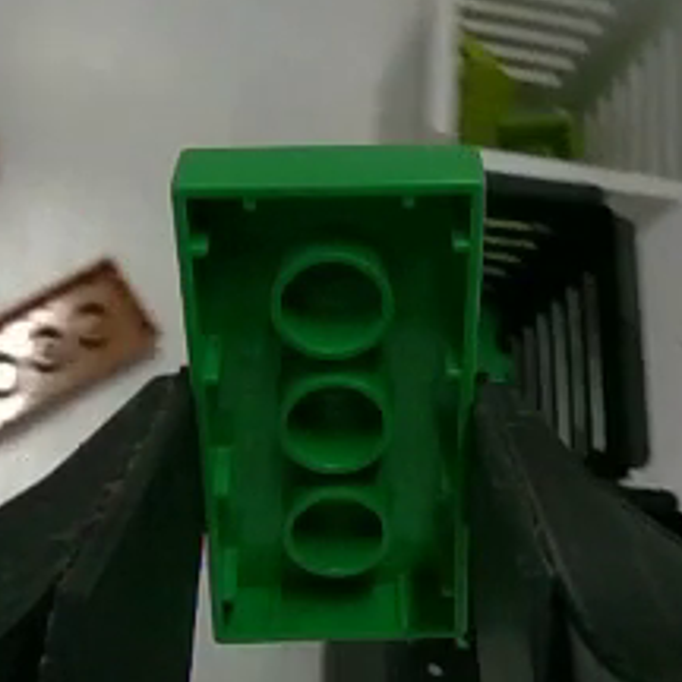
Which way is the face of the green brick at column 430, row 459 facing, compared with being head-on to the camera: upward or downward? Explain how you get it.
Normal (right, down, forward): x=-0.02, y=0.48, z=-0.88
Result: Down.
